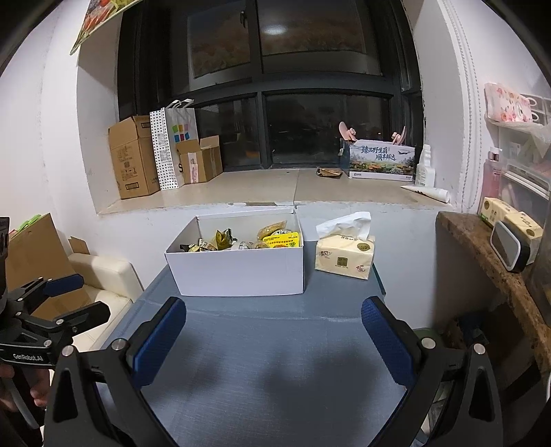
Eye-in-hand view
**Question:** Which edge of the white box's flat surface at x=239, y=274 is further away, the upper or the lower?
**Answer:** lower

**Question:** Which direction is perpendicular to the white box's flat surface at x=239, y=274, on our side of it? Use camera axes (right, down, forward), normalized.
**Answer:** x=0.01, y=0.42, z=-0.91

